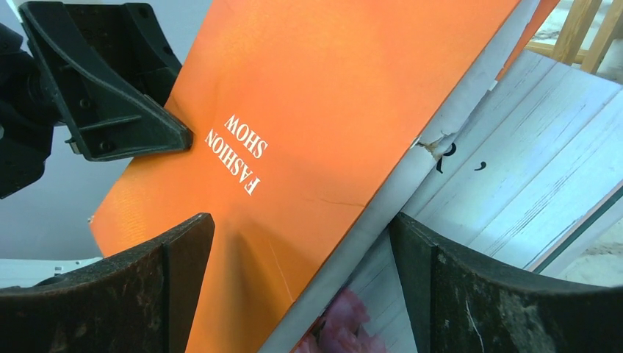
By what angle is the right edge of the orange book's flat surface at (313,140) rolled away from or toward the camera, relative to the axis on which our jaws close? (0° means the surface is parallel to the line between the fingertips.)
34° toward the camera

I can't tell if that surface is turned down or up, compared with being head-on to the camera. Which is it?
up

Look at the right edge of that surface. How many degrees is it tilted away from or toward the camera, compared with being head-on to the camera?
36° toward the camera

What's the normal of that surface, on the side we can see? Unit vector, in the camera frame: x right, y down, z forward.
(-0.56, -0.18, -0.81)

